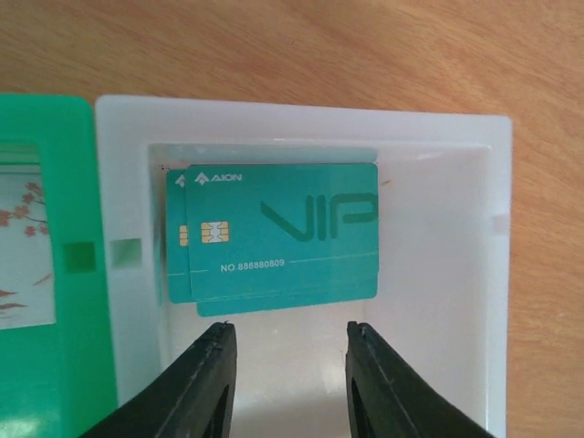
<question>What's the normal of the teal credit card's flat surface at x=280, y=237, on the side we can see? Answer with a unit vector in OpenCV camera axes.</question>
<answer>[0.33, 0.09, -0.94]</answer>
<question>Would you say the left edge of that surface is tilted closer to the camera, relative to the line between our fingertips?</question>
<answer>Yes</answer>
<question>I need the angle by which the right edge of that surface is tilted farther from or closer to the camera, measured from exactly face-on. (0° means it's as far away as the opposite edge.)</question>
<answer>Farther from the camera by 18 deg</answer>
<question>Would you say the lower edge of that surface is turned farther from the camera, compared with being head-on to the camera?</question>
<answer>Yes</answer>
